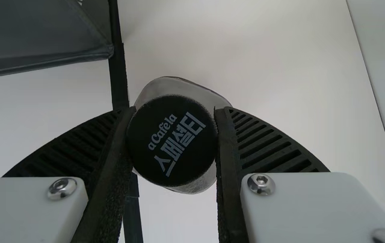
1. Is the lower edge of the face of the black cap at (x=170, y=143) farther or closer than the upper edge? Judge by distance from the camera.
farther
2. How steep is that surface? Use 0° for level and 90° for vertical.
13 degrees
